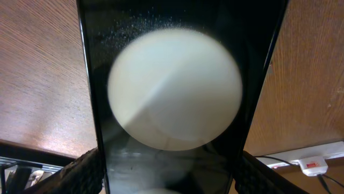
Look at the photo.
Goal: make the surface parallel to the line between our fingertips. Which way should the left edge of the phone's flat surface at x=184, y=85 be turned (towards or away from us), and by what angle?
Turn it away from us by 1 deg.
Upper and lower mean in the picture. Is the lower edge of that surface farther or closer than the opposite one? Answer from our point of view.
Farther.
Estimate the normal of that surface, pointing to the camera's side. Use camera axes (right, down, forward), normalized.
x=0.01, y=0.41, z=-0.91
